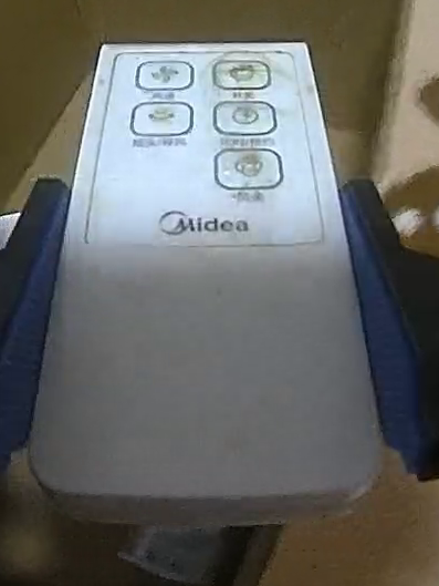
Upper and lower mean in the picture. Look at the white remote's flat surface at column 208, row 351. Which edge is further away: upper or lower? the upper edge
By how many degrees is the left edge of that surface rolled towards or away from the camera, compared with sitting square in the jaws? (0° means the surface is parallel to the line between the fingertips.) towards the camera by 1 degree
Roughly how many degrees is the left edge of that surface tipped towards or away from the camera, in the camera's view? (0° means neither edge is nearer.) towards the camera by 1 degree
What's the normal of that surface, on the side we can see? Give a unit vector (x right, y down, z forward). x=0.03, y=-0.42, z=-0.91
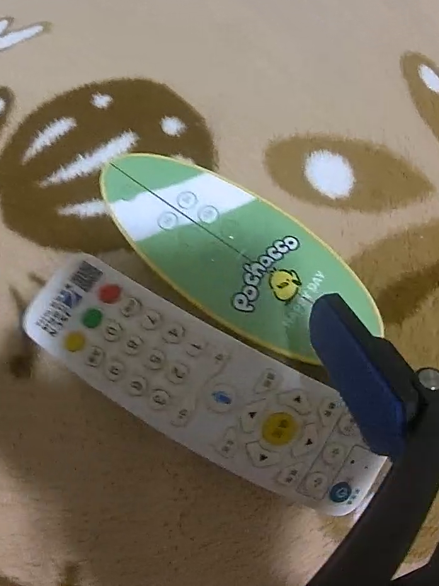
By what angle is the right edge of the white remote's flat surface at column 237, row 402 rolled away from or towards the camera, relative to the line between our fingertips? towards the camera by 11 degrees
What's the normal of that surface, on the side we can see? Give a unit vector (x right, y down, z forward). x=-0.02, y=-0.28, z=-0.96
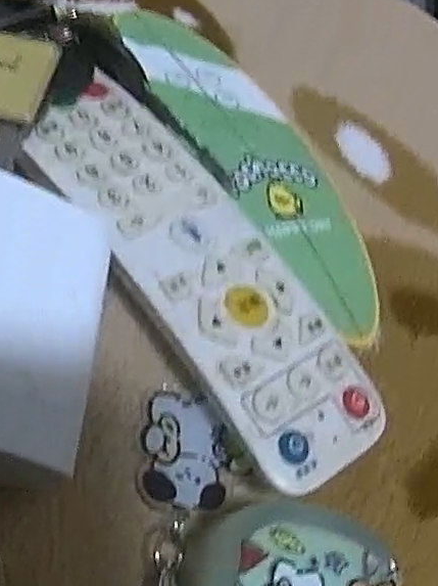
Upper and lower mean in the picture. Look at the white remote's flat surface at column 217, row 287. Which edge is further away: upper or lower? the upper edge
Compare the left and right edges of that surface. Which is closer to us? the left edge
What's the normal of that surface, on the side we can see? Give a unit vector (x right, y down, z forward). x=0.32, y=-0.51, z=-0.80
